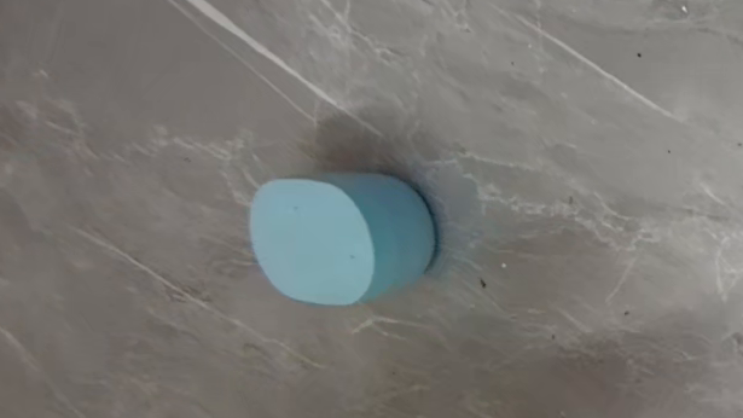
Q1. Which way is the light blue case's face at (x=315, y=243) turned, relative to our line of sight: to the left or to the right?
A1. to the left

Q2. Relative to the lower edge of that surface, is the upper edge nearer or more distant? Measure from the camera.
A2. nearer

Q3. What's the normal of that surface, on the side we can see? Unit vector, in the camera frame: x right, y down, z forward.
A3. (-0.82, 0.19, -0.54)

